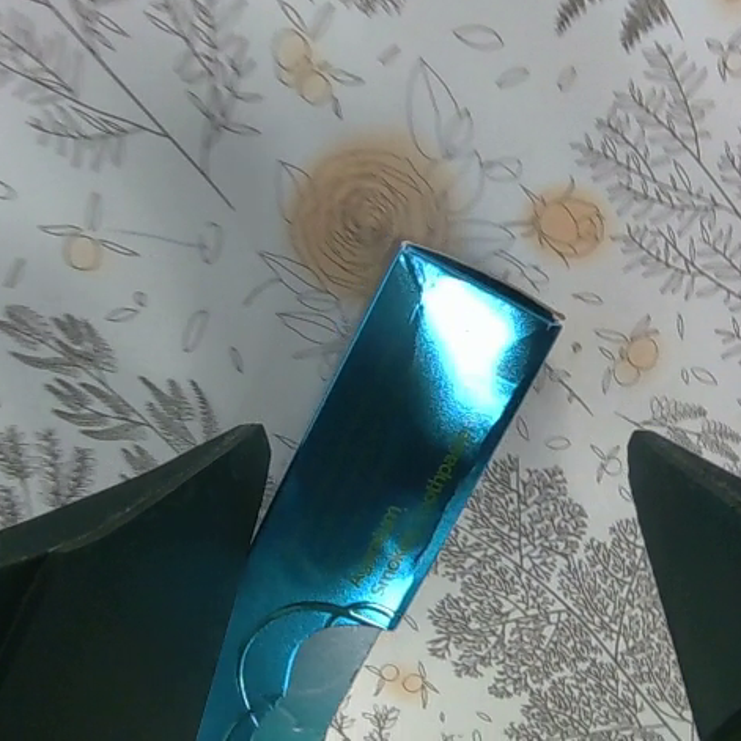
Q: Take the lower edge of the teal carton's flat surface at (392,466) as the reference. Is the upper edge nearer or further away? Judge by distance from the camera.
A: Nearer.
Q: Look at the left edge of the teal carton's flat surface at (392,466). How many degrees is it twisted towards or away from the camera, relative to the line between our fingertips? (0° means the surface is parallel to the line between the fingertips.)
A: 1° towards.
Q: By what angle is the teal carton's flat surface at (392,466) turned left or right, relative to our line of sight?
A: 5° left.
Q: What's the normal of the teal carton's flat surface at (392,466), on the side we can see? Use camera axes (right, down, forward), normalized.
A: x=-0.11, y=0.18, z=-0.98
